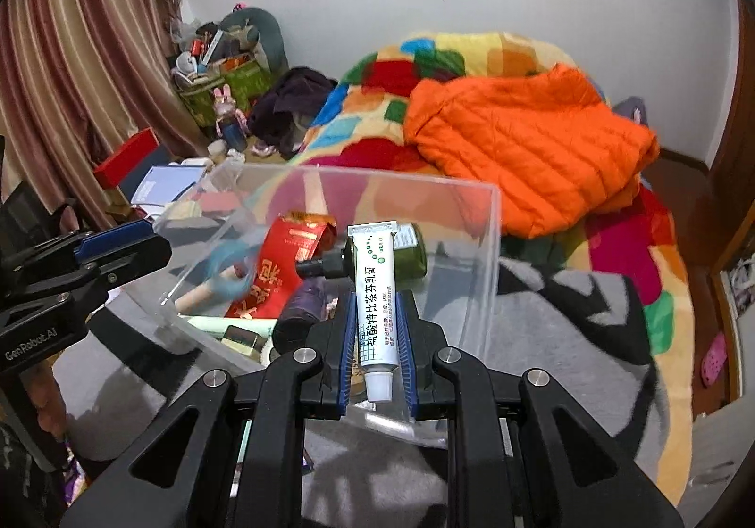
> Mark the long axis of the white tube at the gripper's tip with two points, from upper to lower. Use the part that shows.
[372, 222] and [381, 401]
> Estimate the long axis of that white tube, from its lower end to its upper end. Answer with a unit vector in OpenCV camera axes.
[-0.05, -0.86, 0.52]
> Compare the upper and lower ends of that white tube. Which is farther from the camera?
the upper end
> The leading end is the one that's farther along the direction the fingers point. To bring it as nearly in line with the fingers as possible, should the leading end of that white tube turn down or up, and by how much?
turn it 37 degrees down
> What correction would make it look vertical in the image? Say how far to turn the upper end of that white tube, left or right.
turn it 3 degrees right
